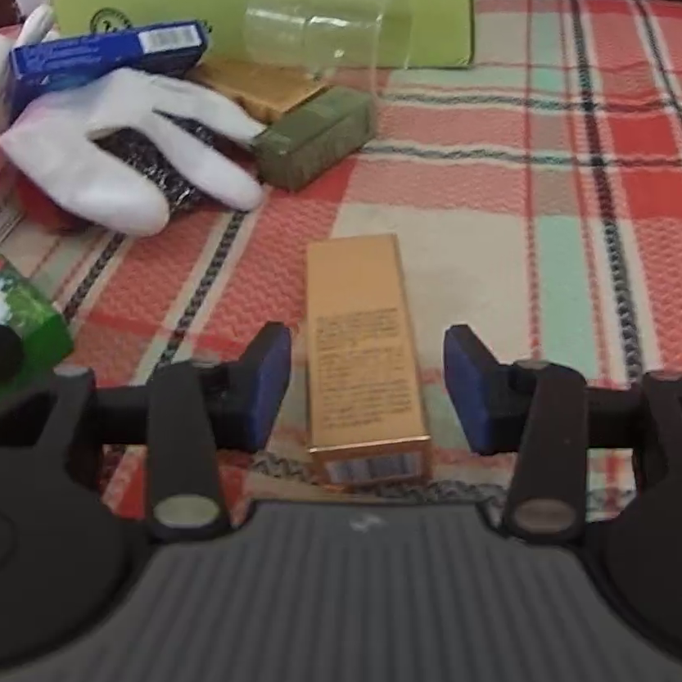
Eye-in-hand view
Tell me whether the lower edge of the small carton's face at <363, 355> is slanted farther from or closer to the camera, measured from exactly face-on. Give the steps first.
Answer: Normal (right, down, forward): (-0.14, -0.64, -0.75)
Result: closer
